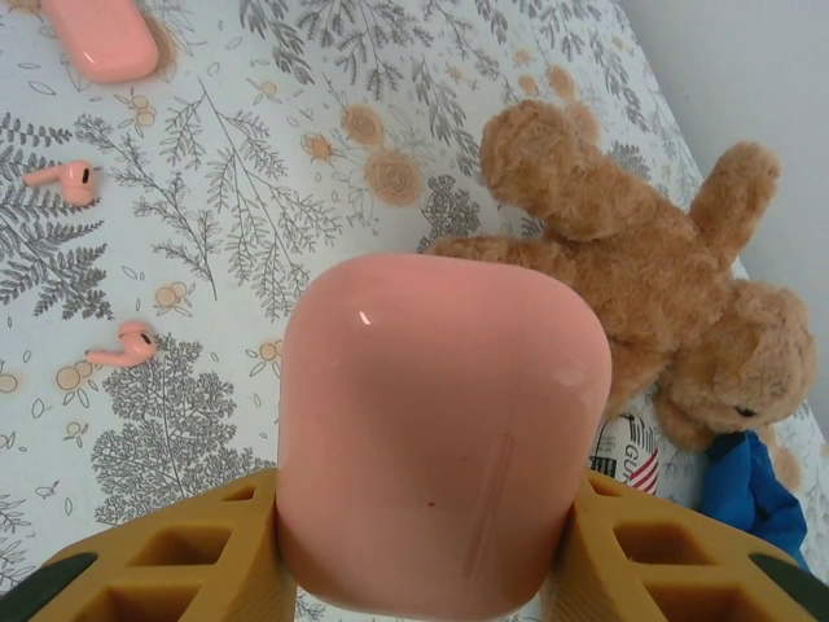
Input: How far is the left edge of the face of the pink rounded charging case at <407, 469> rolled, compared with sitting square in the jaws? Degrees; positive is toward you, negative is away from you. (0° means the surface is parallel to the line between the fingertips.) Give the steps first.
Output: Normal (right, down, forward): [-0.04, 0.35, -0.93]
Line between the fingertips: [1.00, -0.01, -0.01]
Result: -2
